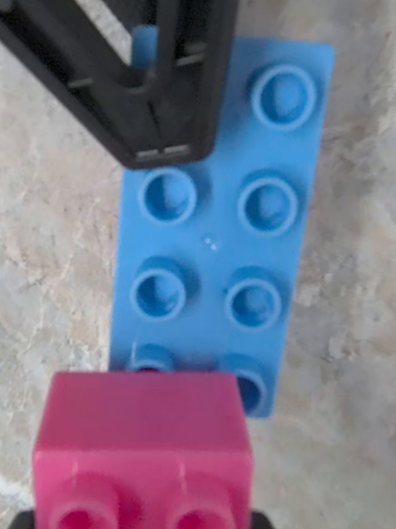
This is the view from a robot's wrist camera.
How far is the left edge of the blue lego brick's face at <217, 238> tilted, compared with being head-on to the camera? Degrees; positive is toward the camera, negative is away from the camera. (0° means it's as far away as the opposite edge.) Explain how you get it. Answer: Normal (right, down, forward): x=0.06, y=0.37, z=-0.93
Result: 6
